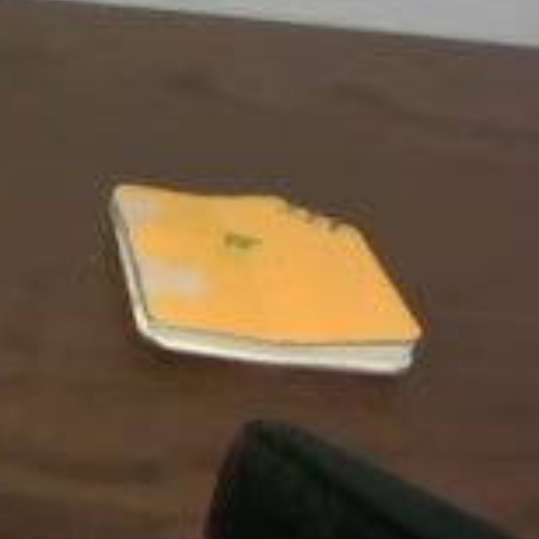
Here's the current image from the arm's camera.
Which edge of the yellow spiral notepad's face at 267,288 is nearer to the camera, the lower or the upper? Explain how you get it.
Normal (right, down, forward): (0.24, -0.79, -0.57)
Result: lower

